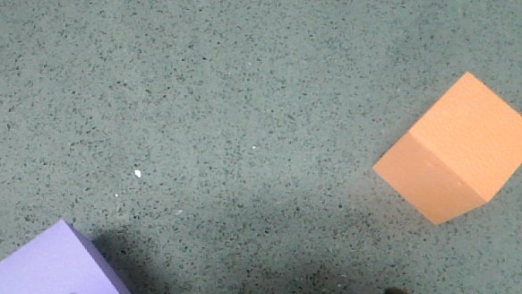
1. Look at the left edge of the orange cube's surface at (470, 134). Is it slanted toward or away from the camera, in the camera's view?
toward the camera
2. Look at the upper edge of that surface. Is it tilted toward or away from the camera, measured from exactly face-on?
away from the camera
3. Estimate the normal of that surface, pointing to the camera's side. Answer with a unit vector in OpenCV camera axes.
(0.12, -0.38, -0.92)
